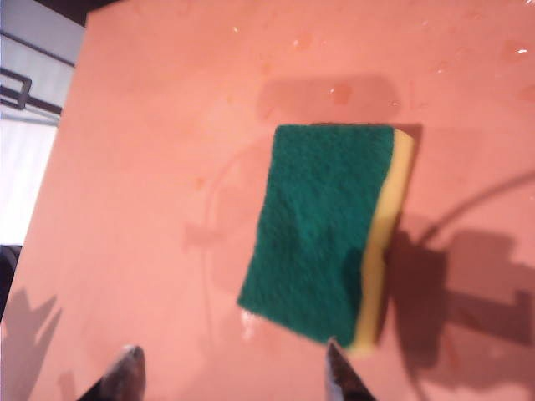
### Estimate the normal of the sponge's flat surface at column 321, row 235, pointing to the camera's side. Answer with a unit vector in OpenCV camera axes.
x=-0.61, y=-0.20, z=-0.77

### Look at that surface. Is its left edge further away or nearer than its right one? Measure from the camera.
Further away

